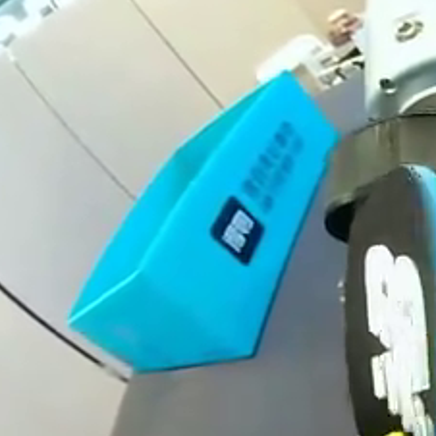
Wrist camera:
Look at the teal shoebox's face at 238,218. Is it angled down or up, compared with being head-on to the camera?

up

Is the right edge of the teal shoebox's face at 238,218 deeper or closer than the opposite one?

deeper

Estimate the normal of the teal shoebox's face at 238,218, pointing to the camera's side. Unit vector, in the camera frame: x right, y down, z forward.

(0.56, -0.31, -0.77)

